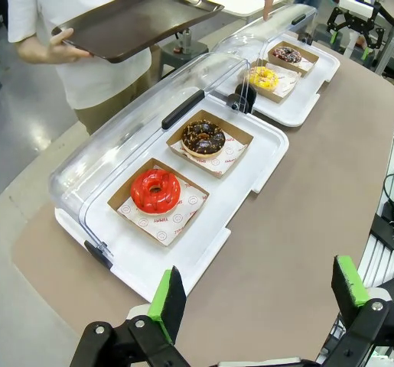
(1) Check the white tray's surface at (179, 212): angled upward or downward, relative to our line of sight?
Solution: Up.
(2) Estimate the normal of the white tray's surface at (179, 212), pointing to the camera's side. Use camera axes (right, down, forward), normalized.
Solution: (0.02, -0.52, -0.86)
